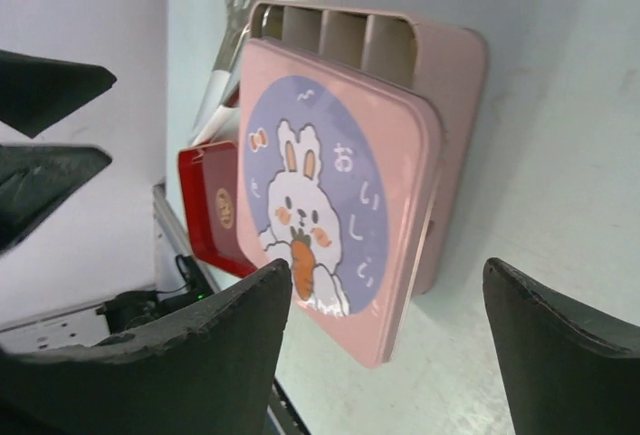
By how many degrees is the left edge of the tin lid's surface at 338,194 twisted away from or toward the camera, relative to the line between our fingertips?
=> 45° away from the camera
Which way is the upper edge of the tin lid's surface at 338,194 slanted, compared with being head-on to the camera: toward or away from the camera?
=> toward the camera
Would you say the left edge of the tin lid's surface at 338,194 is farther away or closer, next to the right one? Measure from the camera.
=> farther away
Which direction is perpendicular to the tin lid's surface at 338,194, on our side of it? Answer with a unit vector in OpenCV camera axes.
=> x=-0.81, y=0.21, z=-0.54
